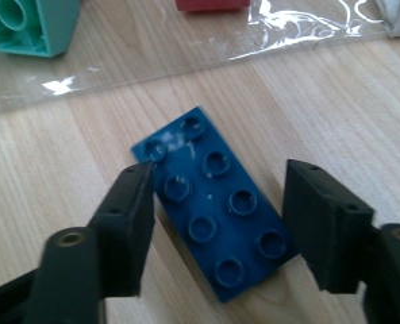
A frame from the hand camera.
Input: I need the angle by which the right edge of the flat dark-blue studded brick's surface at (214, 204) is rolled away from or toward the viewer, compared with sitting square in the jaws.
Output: 5 degrees toward
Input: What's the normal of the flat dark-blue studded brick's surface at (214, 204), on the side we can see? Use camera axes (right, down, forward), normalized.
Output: x=-0.06, y=-0.27, z=-0.96
